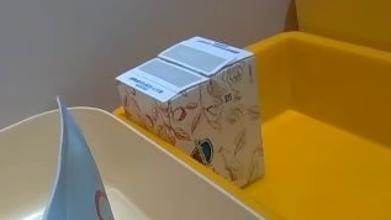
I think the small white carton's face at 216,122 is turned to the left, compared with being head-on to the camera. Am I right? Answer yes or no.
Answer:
no
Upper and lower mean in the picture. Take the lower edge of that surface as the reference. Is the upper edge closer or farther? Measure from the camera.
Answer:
closer
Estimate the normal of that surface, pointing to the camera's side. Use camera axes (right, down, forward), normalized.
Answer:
x=0.62, y=0.31, z=-0.72
